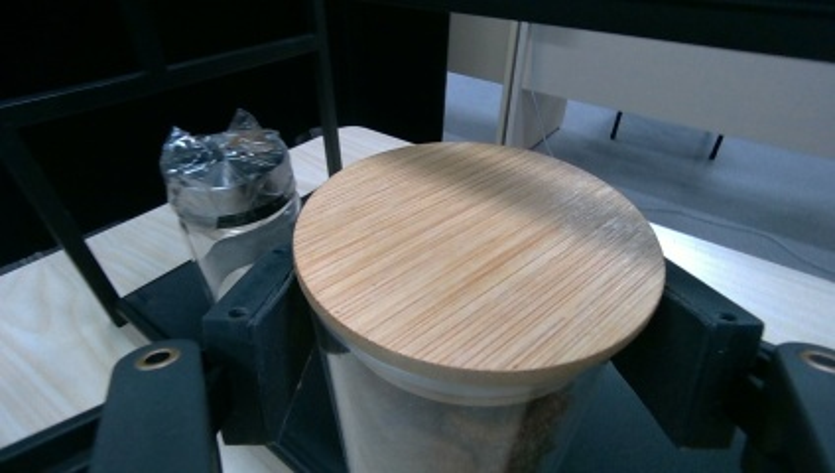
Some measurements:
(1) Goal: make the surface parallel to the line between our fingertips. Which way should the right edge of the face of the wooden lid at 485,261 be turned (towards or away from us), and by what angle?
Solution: Turn it 2 degrees towards us.
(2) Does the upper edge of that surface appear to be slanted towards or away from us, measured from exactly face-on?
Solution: Away.
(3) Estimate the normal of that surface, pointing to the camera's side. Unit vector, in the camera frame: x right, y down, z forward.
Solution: [0.04, -0.76, -0.65]
